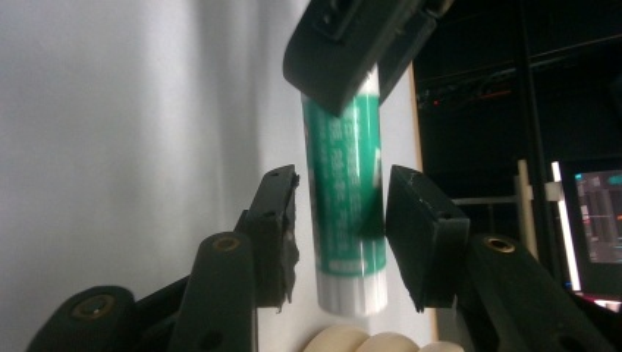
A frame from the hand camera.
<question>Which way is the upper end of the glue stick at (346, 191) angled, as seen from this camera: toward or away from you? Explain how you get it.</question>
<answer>Ends: upper (343, 71); lower (349, 316)
Axis, lower to upper (right, down, forward): x=-0.05, y=-0.97, z=-0.24
Result: Toward me</answer>
